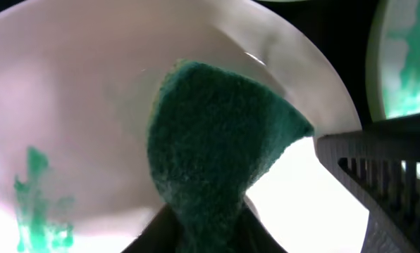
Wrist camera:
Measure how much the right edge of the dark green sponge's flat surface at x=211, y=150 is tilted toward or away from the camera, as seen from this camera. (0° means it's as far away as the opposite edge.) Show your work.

Normal (right, down, forward): x=0.16, y=-0.03, z=-0.99
Result: Away by 9 deg

